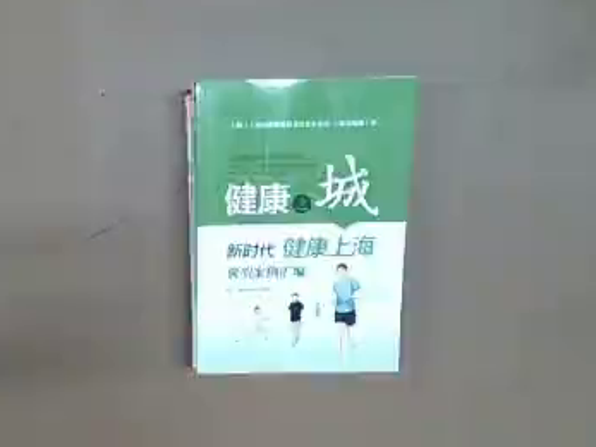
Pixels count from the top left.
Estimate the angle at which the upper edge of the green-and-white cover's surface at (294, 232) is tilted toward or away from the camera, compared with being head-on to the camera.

8° toward the camera.

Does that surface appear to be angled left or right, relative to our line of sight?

Right.

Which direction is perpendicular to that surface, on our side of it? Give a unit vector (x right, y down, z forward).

(0.21, 0.12, -0.97)

